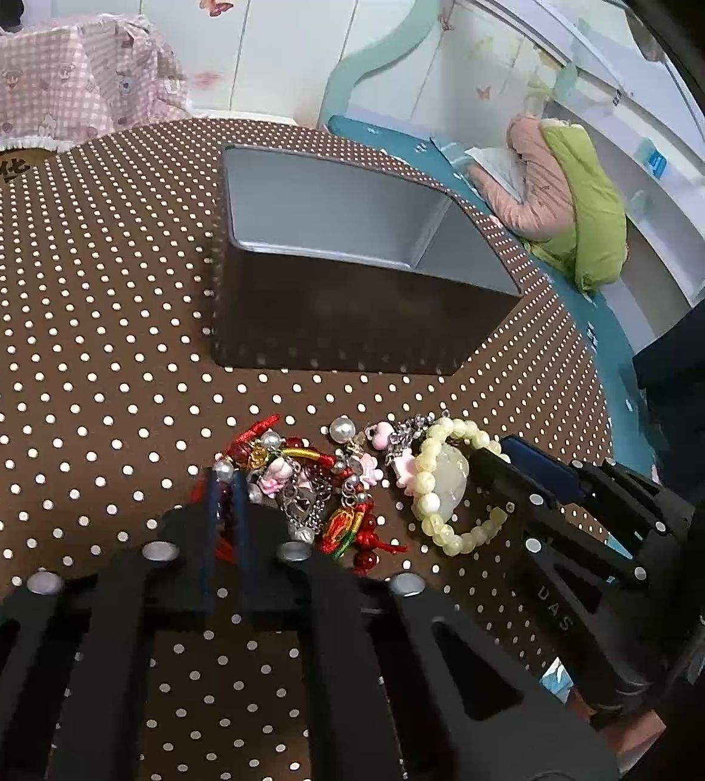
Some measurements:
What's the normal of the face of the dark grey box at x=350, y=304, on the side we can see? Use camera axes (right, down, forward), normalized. (0.21, 0.86, -0.46)
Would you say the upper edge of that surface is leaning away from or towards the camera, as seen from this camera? Towards the camera
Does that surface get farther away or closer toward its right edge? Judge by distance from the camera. Farther away
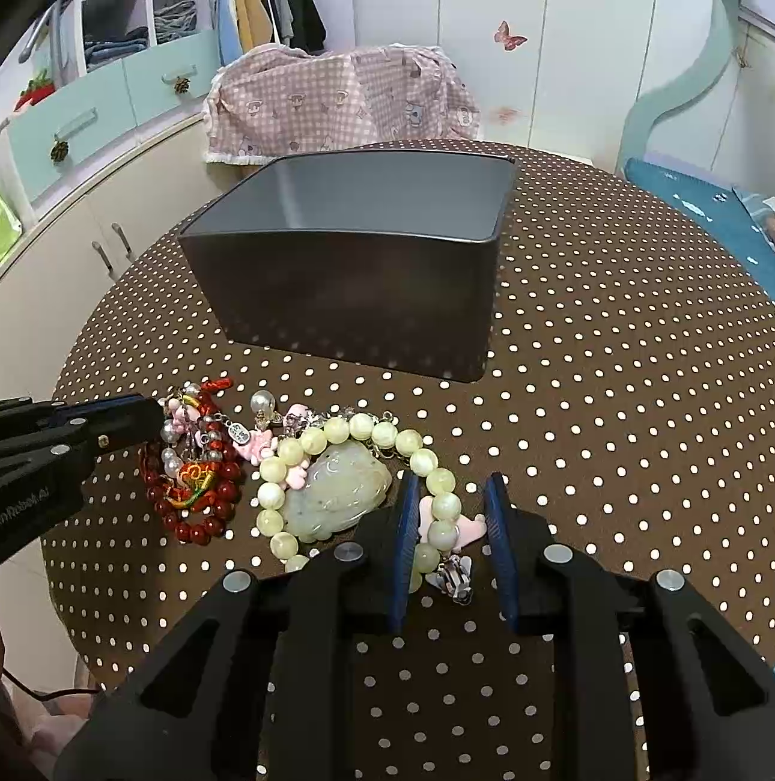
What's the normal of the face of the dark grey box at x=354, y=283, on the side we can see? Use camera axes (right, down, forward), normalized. (-0.31, 0.78, -0.54)
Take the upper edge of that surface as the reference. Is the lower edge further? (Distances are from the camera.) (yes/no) Yes
